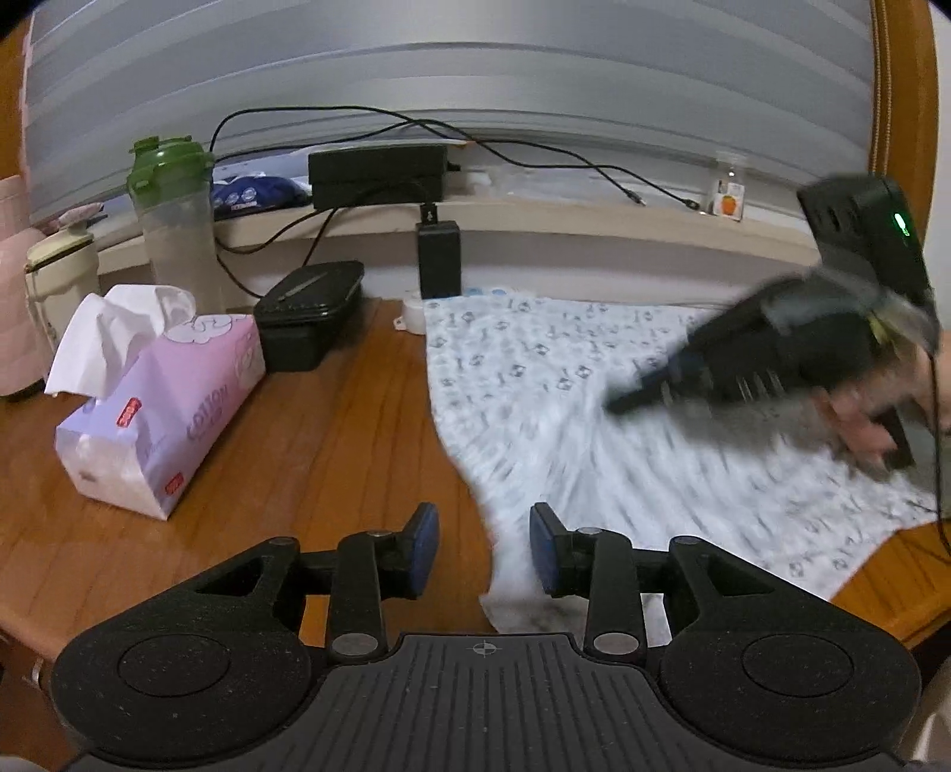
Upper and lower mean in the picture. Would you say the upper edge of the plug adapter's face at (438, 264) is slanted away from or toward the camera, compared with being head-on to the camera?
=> Toward the camera.
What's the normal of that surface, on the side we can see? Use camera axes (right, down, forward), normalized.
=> (0.18, 0.53, -0.83)
